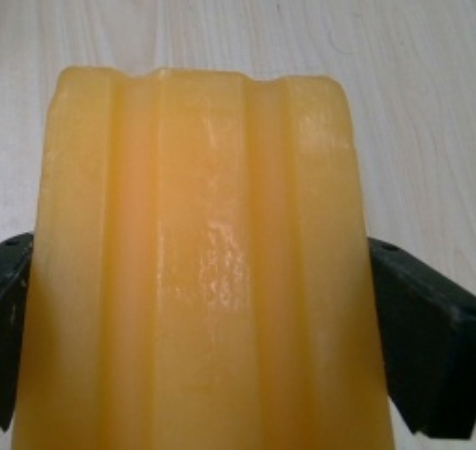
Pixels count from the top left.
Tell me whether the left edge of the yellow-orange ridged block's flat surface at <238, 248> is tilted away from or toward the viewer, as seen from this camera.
Toward.
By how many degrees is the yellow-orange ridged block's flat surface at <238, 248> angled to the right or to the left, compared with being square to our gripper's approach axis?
0°.
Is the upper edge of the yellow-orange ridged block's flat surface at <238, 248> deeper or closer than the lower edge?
Deeper.
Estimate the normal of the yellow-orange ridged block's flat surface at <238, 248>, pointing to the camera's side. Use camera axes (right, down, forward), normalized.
[0.20, -0.24, -0.95]
